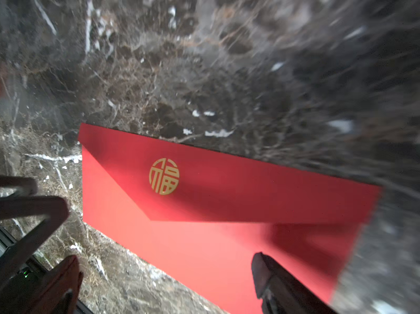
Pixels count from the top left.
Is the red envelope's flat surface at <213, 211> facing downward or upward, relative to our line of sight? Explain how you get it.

Normal (right, down, forward): (-0.29, 0.16, -0.94)
Result: Downward

